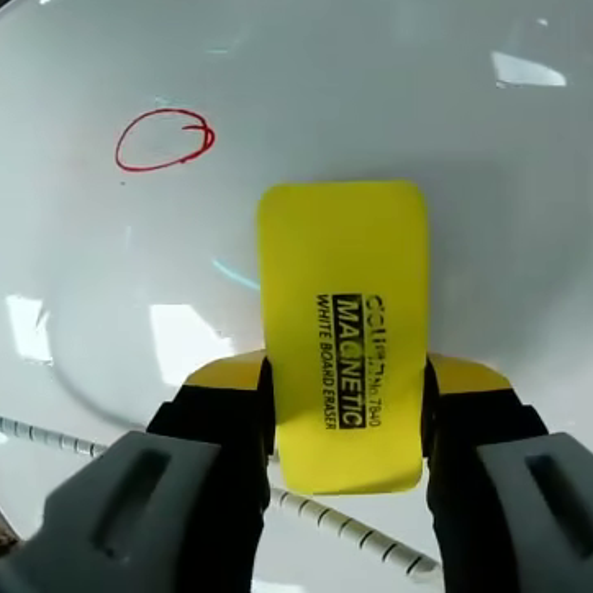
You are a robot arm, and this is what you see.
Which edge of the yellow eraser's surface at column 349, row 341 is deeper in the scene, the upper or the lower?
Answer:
lower
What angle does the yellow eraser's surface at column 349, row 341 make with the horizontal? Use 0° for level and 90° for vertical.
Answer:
1°
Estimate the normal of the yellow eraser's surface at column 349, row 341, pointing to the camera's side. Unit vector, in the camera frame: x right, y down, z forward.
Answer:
(-0.14, 0.18, -0.97)
